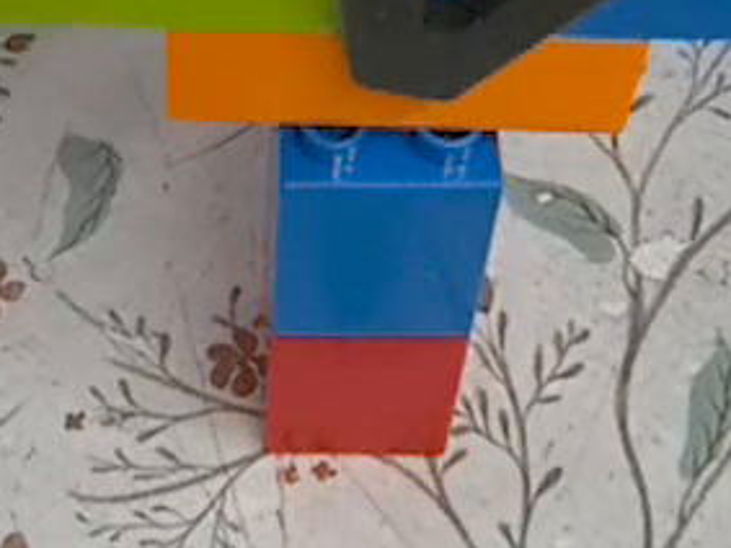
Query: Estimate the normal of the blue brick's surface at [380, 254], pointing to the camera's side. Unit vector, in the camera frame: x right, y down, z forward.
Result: [0.04, 0.83, -0.55]
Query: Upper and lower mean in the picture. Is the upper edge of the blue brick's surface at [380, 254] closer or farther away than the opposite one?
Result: closer
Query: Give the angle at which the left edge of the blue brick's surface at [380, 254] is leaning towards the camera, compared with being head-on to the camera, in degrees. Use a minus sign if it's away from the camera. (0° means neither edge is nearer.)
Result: 5
